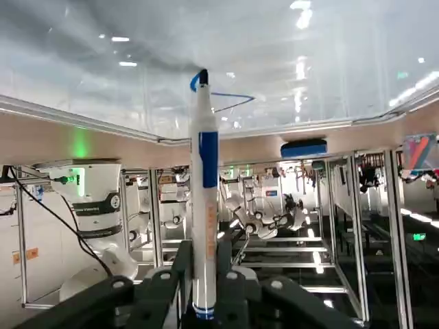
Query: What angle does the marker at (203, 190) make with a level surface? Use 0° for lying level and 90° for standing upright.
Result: 79 degrees
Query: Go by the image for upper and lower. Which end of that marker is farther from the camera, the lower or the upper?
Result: The lower end
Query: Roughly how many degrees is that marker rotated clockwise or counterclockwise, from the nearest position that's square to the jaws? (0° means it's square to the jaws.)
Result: Clockwise by 1 degree
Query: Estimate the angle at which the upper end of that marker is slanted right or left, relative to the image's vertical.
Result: 0 degrees
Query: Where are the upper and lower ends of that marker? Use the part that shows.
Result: (203, 69) and (204, 319)
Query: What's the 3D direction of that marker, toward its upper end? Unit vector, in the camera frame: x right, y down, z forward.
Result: x=0.01, y=-0.99, z=-0.16
